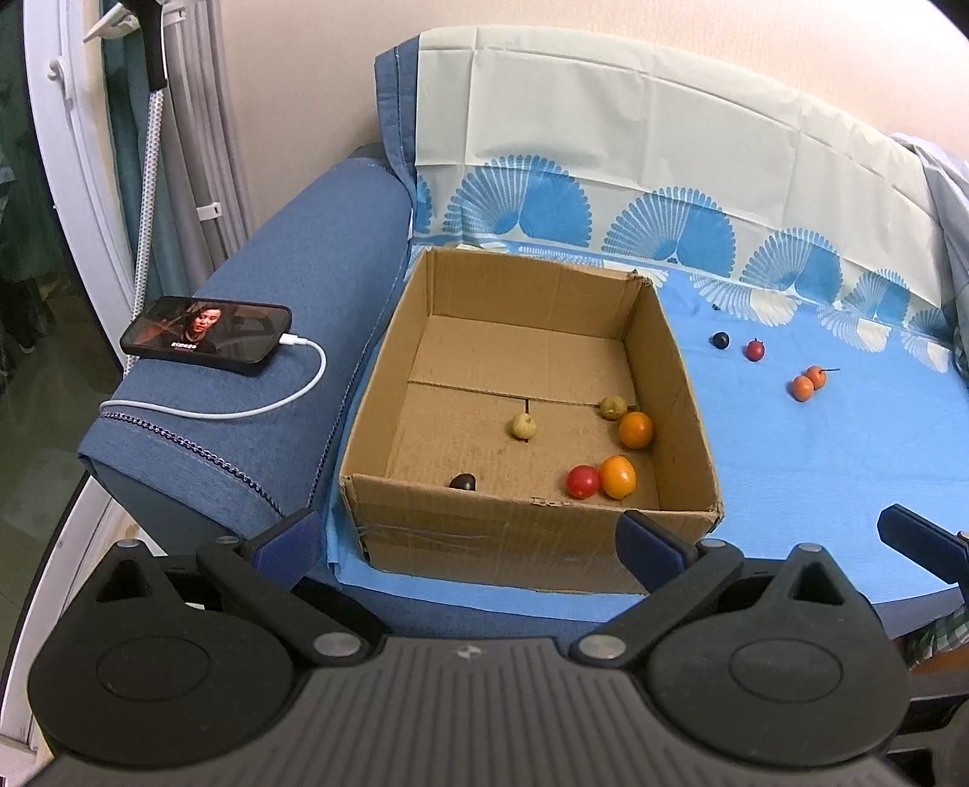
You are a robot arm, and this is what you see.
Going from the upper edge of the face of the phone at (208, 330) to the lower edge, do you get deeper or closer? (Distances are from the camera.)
closer
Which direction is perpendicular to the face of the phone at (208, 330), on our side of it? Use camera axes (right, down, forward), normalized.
[0.16, -0.69, -0.71]
